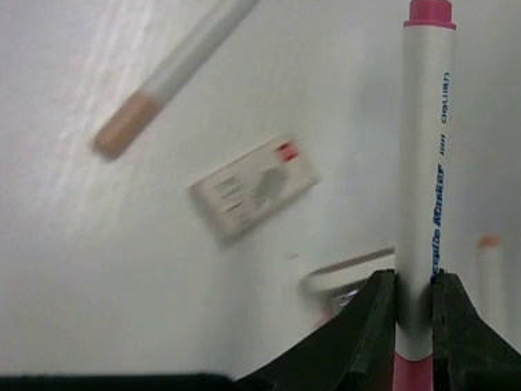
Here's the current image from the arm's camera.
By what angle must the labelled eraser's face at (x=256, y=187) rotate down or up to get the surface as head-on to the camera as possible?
turn it down by 8°

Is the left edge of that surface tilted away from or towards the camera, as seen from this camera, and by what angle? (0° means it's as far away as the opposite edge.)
towards by 17°

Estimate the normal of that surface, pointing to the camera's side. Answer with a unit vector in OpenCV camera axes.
x=0.30, y=-0.11, z=-0.95

